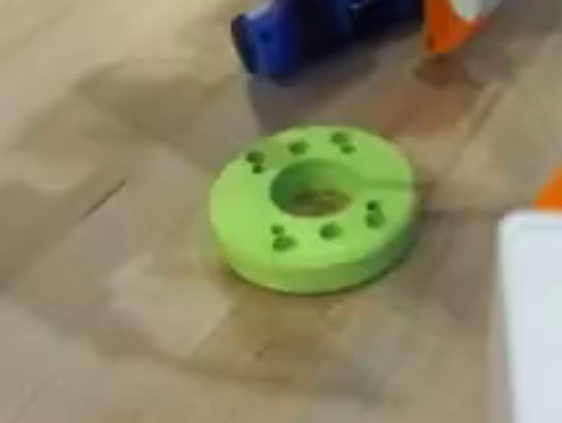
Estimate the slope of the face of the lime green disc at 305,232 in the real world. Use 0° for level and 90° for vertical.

1°

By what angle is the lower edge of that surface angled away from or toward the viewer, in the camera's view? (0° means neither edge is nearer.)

46° toward

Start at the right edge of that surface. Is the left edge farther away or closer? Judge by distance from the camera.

farther away

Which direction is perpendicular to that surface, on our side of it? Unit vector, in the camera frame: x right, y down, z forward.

x=-0.13, y=-0.73, z=-0.68

